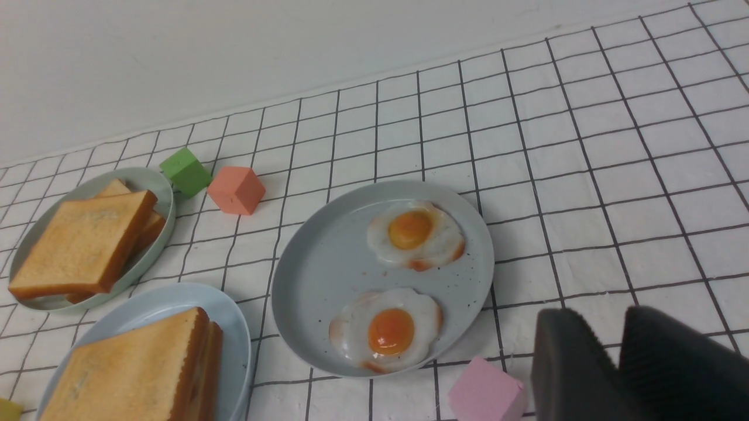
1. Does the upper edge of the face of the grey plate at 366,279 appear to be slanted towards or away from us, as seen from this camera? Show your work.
Normal (right, down, forward): x=-0.30, y=-0.60, z=-0.74
Result: Away
